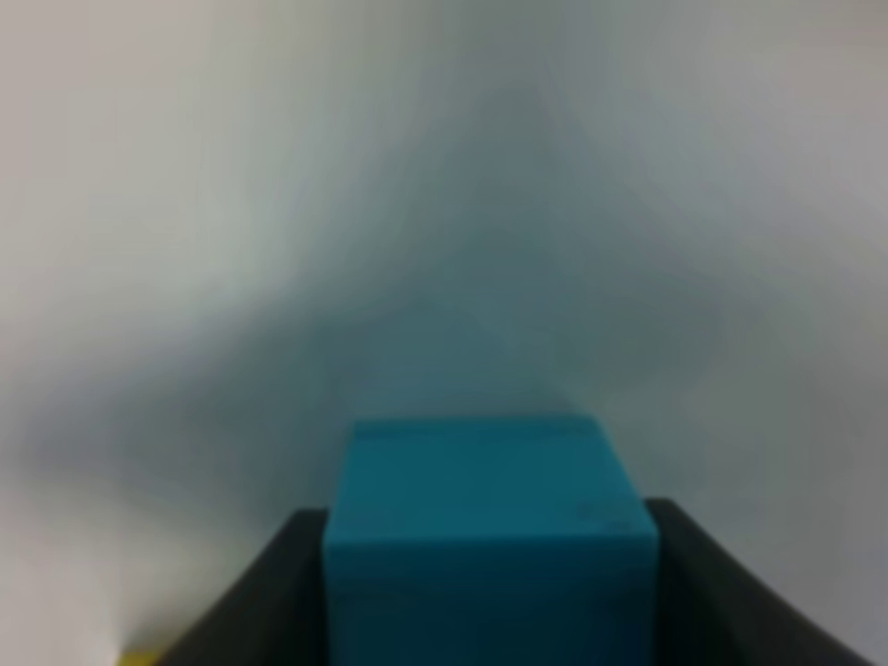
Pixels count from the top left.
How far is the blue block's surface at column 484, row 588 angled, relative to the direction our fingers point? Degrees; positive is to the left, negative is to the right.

0

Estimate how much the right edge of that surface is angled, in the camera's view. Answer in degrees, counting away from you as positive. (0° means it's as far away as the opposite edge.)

5

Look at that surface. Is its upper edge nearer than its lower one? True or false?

True

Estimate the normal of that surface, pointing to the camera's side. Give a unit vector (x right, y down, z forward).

x=0.04, y=0.20, z=-0.98

